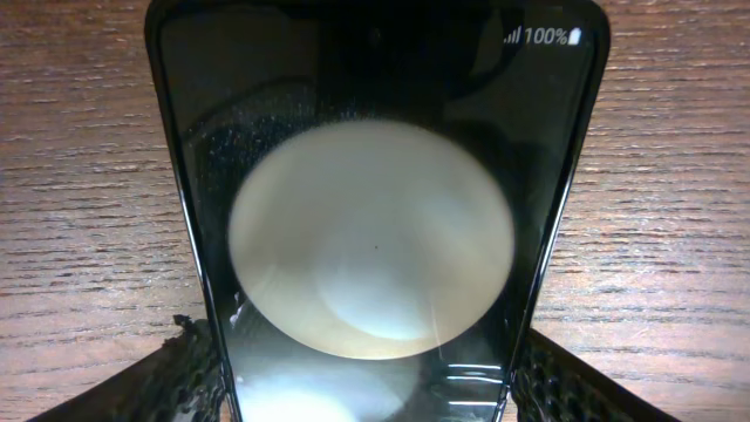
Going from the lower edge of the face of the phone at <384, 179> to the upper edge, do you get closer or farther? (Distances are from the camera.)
Closer

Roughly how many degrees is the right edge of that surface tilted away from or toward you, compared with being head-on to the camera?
1° away from me

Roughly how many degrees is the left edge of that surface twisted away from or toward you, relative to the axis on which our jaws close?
0°

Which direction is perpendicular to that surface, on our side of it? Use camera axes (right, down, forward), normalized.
(0.00, 0.41, -0.91)

